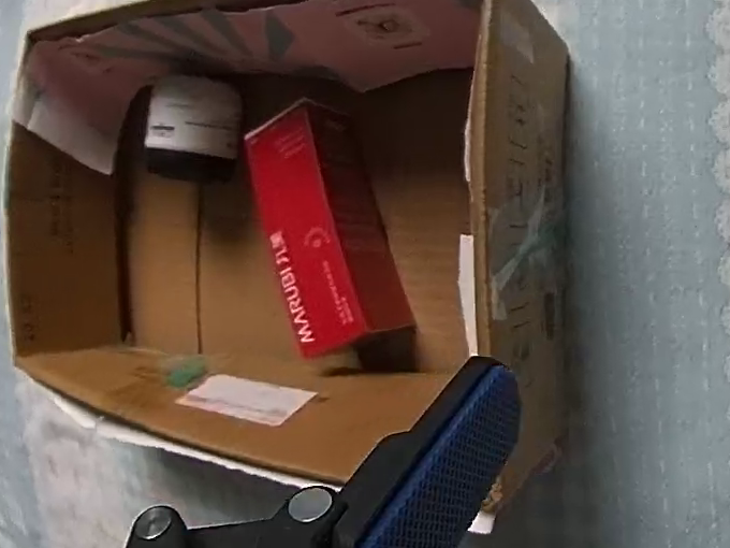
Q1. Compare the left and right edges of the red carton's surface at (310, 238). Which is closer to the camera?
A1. right

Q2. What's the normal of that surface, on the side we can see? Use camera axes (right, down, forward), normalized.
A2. (-0.55, 0.03, -0.84)

